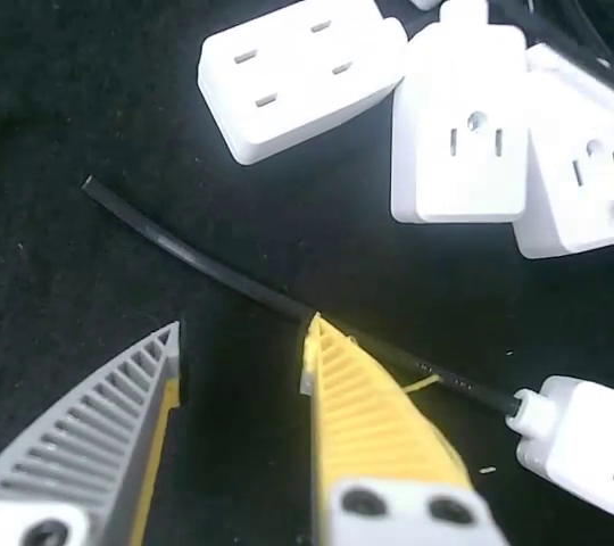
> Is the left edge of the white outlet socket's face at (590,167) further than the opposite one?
No
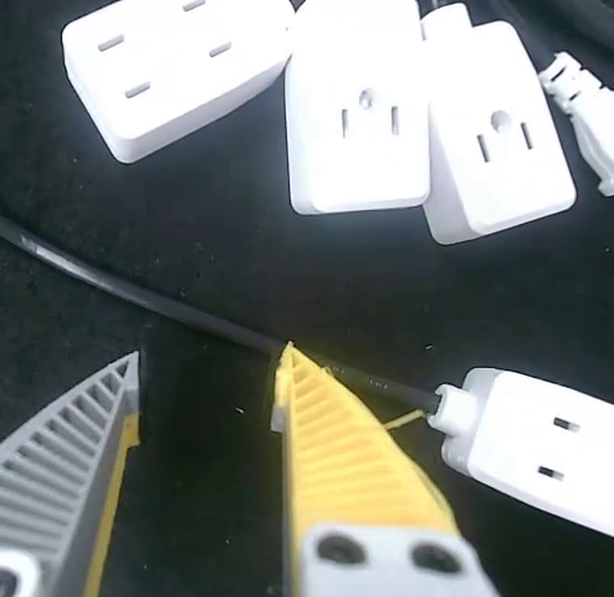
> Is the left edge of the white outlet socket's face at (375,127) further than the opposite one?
No
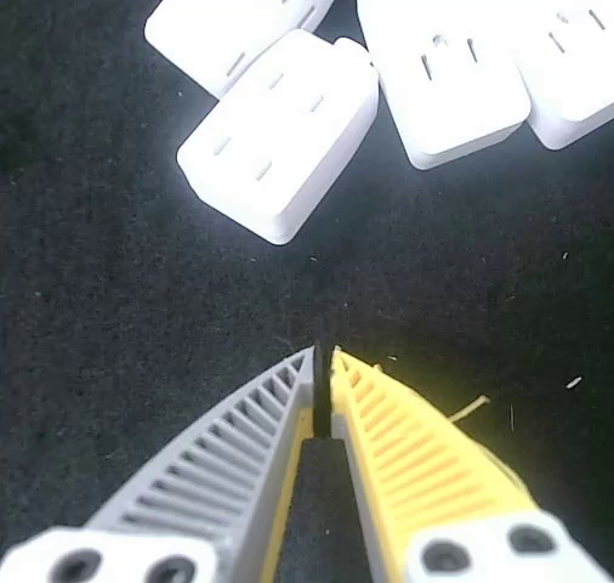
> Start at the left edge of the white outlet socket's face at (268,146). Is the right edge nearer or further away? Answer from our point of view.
Nearer
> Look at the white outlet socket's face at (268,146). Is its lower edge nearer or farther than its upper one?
Nearer
